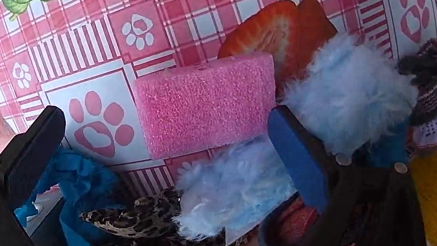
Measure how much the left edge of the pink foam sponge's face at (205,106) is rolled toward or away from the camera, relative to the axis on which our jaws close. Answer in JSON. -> {"direction": "away", "degrees": 6}
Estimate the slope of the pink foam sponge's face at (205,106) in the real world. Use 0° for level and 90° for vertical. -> 3°
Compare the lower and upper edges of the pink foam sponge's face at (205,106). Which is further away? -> lower
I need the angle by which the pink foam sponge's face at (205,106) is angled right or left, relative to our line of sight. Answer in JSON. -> {"direction": "right", "degrees": 4}
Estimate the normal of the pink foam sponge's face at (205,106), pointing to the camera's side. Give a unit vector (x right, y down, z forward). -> [0.12, 0.42, -0.90]
